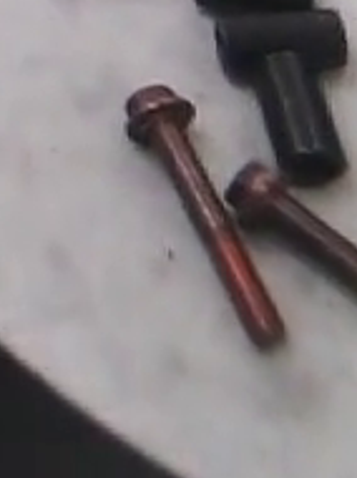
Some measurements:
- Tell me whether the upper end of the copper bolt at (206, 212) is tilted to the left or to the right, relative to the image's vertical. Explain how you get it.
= Ends: upper (140, 90); lower (276, 345)
Result: To the left
